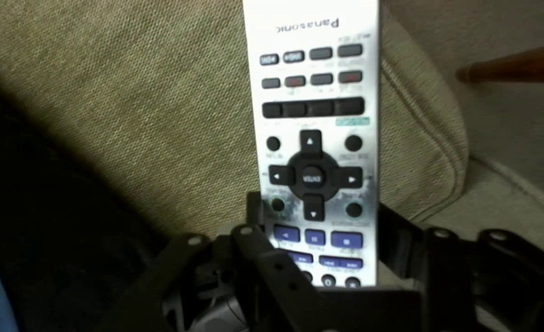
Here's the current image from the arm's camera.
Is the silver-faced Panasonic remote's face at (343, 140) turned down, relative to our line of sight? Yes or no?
Yes
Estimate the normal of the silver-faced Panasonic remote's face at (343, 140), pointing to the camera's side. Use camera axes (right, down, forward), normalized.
x=-0.27, y=0.27, z=-0.92
